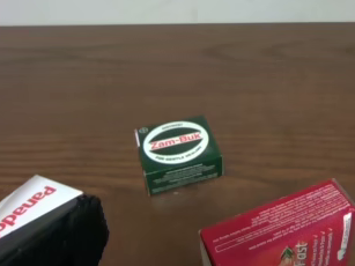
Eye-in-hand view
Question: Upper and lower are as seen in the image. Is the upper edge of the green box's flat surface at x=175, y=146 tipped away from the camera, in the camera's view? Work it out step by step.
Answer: Normal (right, down, forward): [-0.09, -0.74, -0.67]
Result: yes

